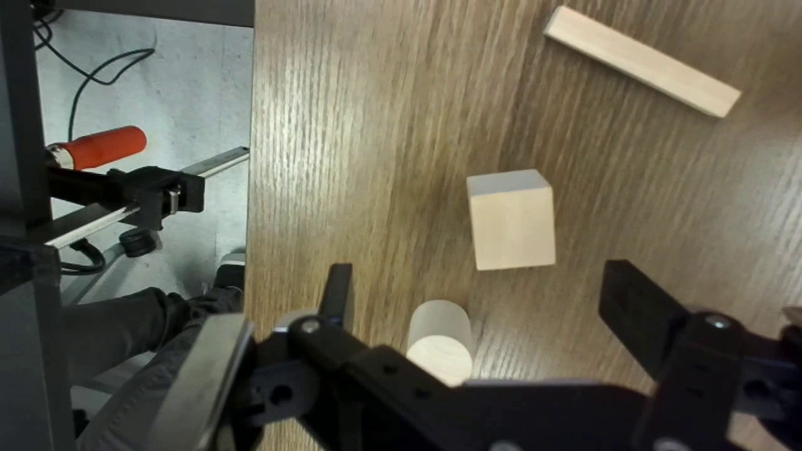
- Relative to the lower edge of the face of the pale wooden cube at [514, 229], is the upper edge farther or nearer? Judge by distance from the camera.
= Nearer.
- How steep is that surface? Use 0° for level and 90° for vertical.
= 5 degrees.
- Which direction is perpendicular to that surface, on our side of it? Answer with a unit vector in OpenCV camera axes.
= [-0.20, 0.38, -0.91]
